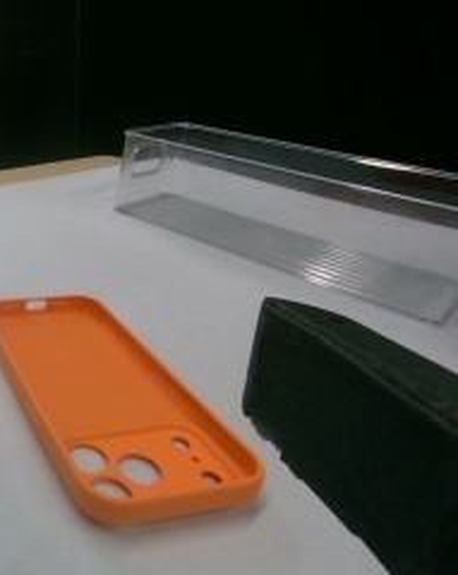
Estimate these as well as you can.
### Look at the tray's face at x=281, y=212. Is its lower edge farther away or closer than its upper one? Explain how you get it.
Normal (right, down, forward): [-0.43, 0.30, -0.85]
Result: farther away

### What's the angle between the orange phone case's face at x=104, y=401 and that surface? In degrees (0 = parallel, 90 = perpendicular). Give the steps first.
Normal (right, down, forward): [0.26, -0.87, -0.42]
Other normal: [-0.43, 0.30, -0.85]
Result: 89°

